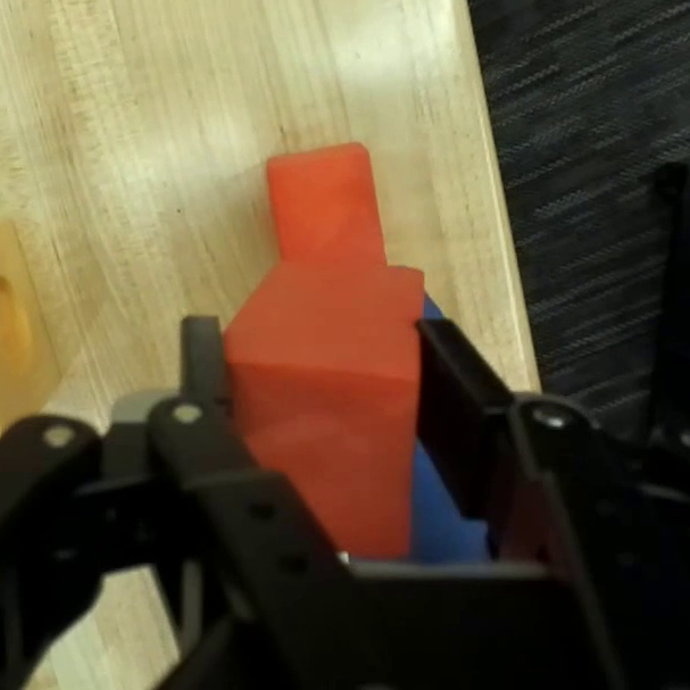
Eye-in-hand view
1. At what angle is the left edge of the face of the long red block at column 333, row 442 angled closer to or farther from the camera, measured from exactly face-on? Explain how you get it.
Normal (right, down, forward): x=-0.03, y=0.26, z=-0.96
Result: 3 deg farther.
